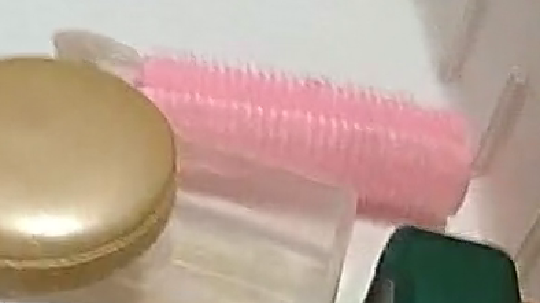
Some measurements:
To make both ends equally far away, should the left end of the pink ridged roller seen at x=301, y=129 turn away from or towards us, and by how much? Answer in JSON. {"turn": "away", "degrees": 7}
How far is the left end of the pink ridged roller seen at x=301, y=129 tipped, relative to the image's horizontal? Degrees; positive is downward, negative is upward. -17
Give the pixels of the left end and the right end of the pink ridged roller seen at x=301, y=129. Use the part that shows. x=128, y=83 and x=469, y=185
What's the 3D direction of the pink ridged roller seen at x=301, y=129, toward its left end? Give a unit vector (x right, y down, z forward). (-0.97, -0.24, -0.09)
